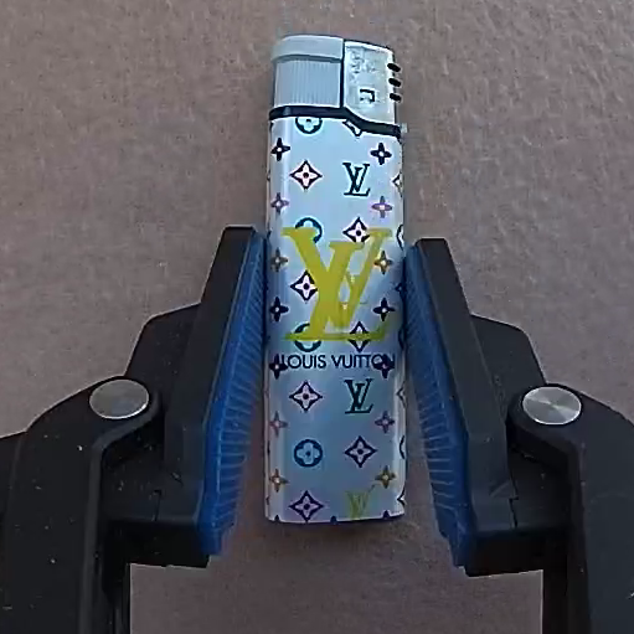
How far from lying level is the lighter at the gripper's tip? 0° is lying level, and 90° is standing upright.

1°

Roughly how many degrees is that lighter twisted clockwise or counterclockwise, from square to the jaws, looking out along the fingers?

1° CCW

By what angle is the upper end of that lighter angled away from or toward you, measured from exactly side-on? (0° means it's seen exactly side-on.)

4° away

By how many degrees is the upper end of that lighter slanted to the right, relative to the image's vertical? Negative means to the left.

-1

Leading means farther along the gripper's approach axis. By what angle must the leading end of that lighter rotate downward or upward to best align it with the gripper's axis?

turn it 54° down

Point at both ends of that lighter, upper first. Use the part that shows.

x=330, y=36 and x=339, y=523

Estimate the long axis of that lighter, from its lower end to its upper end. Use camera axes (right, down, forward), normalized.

[-0.01, -1.00, 0.02]

